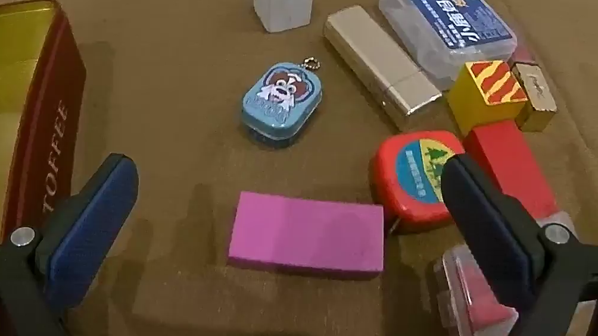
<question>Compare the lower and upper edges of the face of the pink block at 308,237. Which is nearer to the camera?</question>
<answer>the lower edge</answer>
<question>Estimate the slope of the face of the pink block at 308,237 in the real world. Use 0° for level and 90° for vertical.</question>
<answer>3 deg</answer>
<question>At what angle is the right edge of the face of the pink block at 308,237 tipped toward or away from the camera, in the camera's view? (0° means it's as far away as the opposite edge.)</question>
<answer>4 deg away from the camera</answer>
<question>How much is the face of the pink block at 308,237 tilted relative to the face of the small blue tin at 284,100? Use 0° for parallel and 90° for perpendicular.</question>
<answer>6 deg</answer>
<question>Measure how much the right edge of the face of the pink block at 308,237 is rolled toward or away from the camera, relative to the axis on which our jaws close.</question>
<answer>0 deg</answer>
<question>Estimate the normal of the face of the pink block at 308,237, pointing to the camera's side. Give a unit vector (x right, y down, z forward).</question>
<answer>[0.04, -0.43, -0.90]</answer>
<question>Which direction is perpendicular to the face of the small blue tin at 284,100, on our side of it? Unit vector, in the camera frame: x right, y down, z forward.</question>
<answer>[0.15, -0.43, -0.89]</answer>
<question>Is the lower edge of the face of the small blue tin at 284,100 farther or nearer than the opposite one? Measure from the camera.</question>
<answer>nearer</answer>
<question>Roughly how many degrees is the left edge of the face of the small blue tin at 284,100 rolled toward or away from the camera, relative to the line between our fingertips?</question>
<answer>7 deg toward the camera</answer>
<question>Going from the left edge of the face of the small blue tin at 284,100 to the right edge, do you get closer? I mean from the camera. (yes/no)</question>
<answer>no</answer>
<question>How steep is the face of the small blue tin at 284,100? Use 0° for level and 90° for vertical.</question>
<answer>5 deg</answer>
